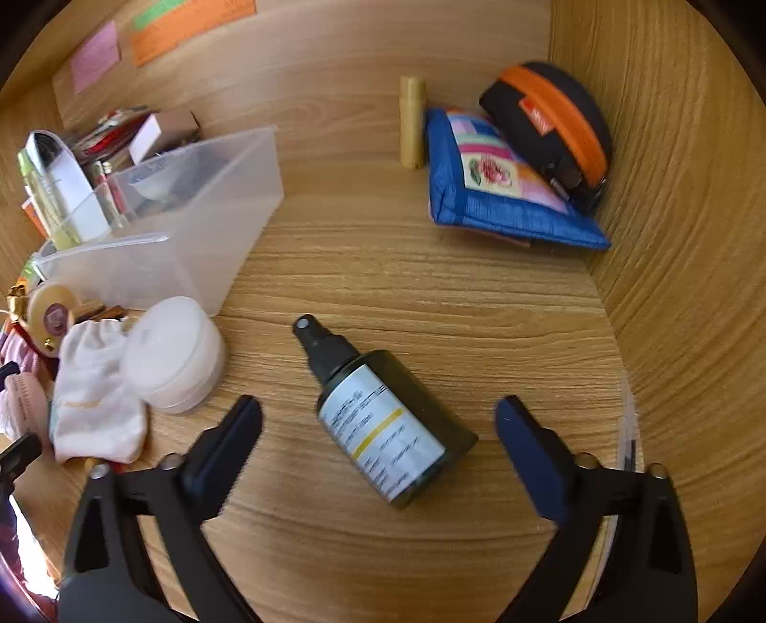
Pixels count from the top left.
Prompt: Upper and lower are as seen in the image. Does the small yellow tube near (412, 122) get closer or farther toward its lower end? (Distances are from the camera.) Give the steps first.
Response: Ends: lower (412, 169); upper (412, 76)
Axis, upper to lower (right, down, forward): x=0.03, y=0.60, z=0.80
Result: Farther

